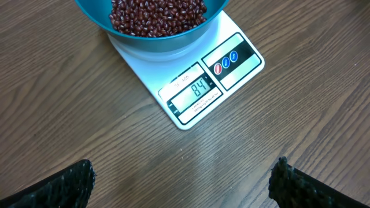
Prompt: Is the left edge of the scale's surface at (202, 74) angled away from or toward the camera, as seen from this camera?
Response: Toward.

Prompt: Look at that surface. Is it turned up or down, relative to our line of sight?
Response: Up.

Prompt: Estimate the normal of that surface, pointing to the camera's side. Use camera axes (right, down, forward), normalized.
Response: (0.09, -0.10, -0.99)

